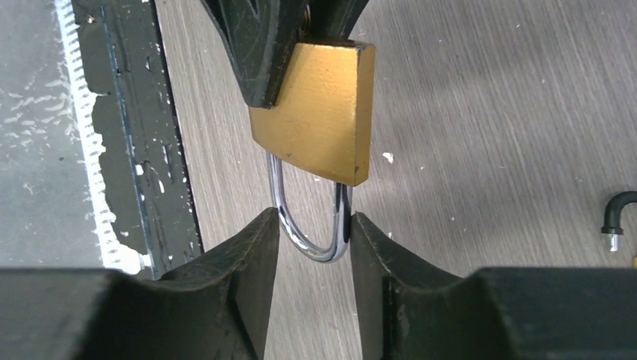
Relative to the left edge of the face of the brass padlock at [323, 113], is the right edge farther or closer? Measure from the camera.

closer

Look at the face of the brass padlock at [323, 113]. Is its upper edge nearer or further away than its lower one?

nearer

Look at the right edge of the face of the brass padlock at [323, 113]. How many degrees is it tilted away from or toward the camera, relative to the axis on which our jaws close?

36° toward

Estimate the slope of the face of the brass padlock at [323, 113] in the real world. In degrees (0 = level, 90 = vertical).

34°

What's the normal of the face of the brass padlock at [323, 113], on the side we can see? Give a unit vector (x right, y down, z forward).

x=-0.60, y=0.42, z=-0.68

